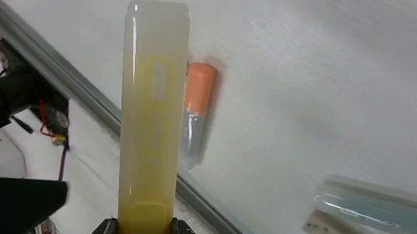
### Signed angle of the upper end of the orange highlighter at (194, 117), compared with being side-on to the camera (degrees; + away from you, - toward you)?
-37

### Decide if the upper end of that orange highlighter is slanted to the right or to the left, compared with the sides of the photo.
To the right.

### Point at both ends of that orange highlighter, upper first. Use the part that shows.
(202, 62) and (187, 168)

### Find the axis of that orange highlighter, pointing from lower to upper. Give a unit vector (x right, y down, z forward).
x=0.13, y=-0.80, z=-0.59

